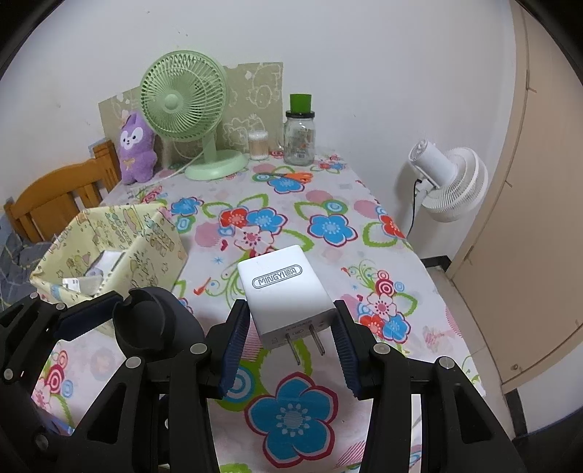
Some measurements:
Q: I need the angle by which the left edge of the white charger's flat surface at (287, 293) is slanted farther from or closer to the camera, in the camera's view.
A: Farther by 2 deg
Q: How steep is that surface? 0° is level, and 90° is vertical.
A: 7 deg
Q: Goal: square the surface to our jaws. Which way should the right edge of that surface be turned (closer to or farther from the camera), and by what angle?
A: Turn it farther from the camera by 2 deg
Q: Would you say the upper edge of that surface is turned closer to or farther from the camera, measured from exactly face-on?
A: Farther
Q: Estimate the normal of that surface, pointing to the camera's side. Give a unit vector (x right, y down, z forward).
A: x=-0.02, y=-0.68, z=-0.73
